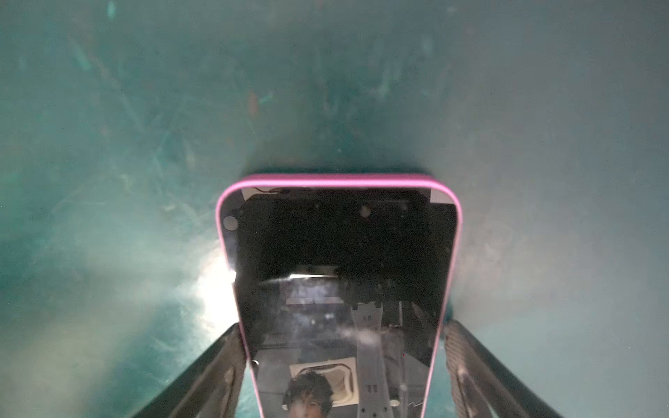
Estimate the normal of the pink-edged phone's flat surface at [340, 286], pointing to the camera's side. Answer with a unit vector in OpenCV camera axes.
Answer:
x=0.00, y=0.31, z=-0.95
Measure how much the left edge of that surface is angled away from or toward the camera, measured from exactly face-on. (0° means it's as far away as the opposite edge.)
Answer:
2° toward
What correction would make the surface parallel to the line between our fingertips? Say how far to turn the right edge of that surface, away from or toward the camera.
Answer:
turn it 1° toward the camera
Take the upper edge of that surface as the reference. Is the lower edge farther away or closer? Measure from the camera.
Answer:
farther away
